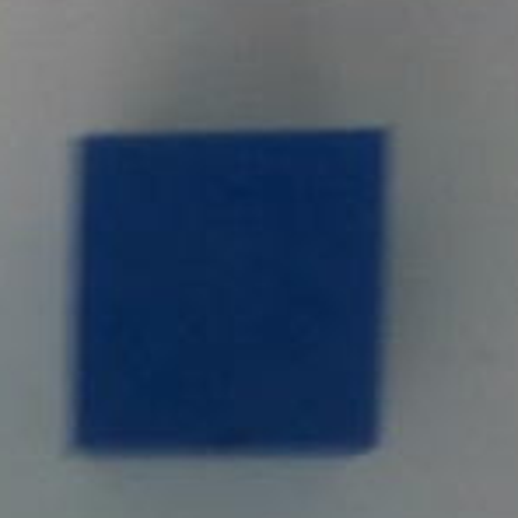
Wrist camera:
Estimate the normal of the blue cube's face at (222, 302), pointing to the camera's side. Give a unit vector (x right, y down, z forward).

[0.03, -0.17, -0.99]

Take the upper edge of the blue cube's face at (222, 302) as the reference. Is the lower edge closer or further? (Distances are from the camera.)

closer

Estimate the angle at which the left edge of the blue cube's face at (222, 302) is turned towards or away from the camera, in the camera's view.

0 degrees

